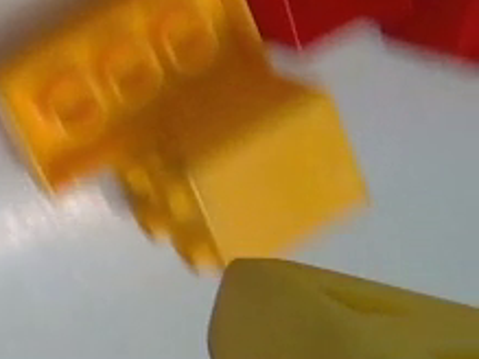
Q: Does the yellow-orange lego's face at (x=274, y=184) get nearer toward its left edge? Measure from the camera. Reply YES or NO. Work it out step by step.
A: Normal (right, down, forward): x=0.60, y=0.33, z=-0.73
Result: YES
